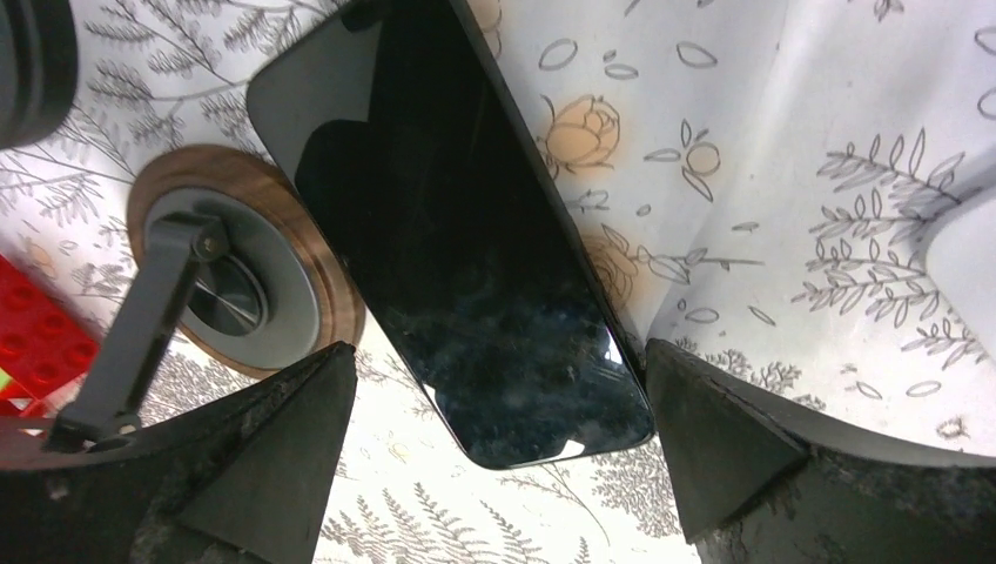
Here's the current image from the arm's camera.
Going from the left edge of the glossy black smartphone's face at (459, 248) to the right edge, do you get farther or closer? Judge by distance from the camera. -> Closer.
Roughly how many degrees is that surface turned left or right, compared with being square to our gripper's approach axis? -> Left by 17 degrees.
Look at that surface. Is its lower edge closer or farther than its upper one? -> Farther.
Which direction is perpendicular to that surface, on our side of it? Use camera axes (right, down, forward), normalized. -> [-0.29, 0.47, -0.84]
